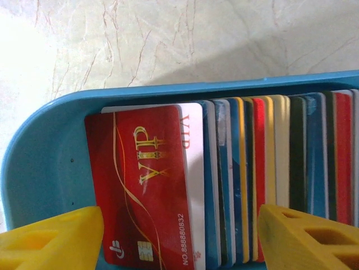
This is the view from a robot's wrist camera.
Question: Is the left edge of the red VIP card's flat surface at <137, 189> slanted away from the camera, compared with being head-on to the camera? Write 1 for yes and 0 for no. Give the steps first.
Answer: Normal (right, down, forward): [-0.25, 0.17, -0.95]
Result: 1

